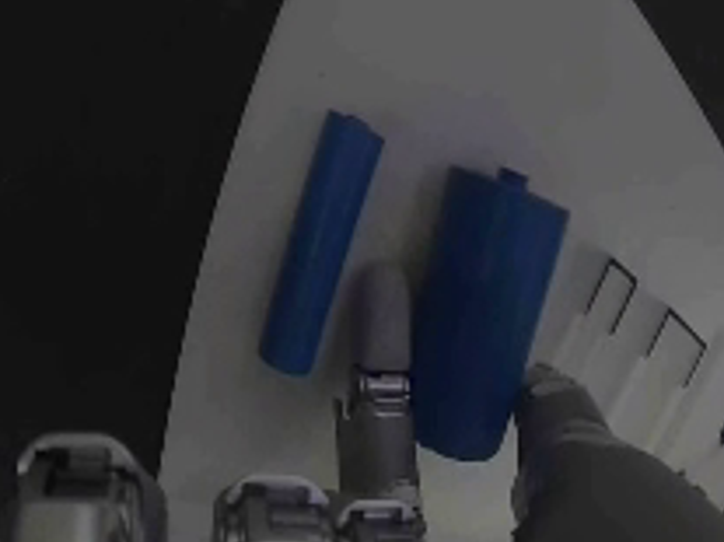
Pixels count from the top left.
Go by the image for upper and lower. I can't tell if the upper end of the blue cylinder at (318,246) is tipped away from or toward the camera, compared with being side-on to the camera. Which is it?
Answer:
Toward
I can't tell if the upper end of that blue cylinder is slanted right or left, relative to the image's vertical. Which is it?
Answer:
Right
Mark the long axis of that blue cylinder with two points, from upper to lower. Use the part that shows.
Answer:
(356,119) and (285,372)
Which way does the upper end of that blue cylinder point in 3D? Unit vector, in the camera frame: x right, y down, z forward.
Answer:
(0.34, -0.92, -0.17)
